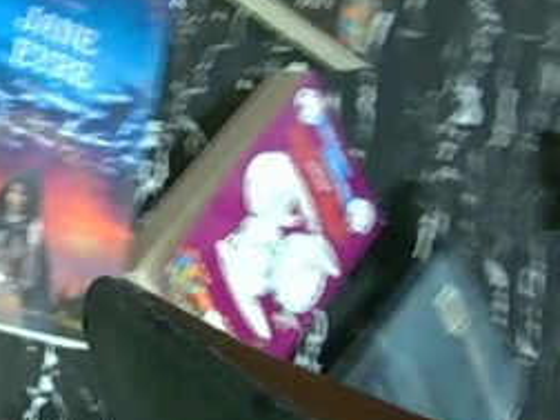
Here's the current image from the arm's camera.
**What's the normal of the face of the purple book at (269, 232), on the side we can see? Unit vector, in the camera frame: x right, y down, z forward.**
(0.83, 0.06, -0.55)

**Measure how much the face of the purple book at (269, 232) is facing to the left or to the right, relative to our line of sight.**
56 deg right

